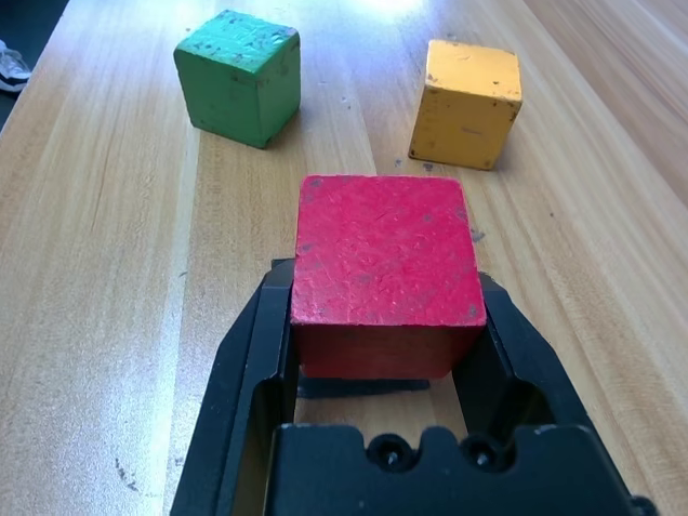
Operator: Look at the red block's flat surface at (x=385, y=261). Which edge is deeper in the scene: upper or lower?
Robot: Upper
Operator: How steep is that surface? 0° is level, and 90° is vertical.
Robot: 5 degrees
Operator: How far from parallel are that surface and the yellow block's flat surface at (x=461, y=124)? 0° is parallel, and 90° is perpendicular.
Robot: 84 degrees
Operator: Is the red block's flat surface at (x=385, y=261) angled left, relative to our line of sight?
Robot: Nope
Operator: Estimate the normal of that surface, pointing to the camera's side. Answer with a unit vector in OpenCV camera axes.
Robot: (0.09, -0.50, -0.86)
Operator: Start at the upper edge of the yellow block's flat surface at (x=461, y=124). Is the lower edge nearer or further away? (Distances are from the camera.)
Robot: Further away
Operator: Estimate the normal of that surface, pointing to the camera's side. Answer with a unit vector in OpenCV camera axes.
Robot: (-0.16, 0.79, -0.60)
